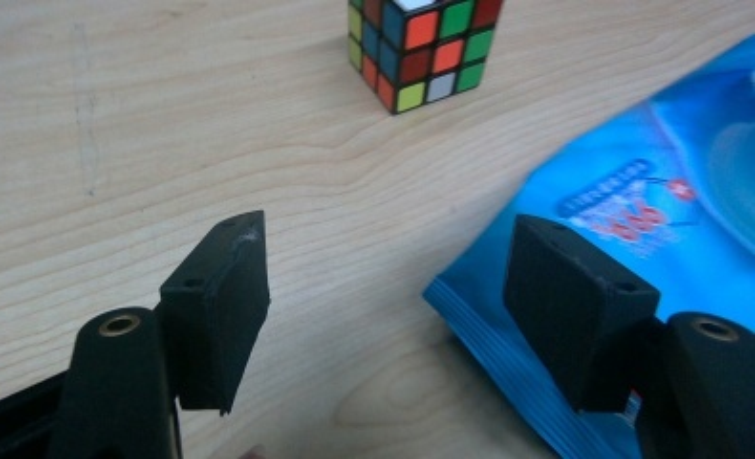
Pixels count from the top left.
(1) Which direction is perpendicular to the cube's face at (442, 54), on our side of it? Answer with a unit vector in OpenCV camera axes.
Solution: (0.45, 0.77, -0.46)
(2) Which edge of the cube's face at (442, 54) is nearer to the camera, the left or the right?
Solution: the left edge
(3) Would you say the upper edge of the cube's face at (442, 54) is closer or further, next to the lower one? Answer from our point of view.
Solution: closer
